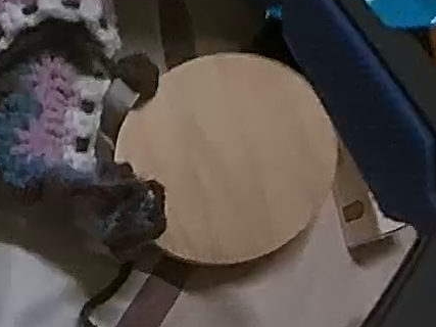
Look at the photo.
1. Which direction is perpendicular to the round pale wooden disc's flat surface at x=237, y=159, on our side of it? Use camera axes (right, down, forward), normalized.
[0.18, -0.17, -0.97]
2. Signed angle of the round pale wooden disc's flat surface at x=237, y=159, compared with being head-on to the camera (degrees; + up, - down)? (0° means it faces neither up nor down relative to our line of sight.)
11
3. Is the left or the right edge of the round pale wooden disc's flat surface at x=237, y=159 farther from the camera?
Right
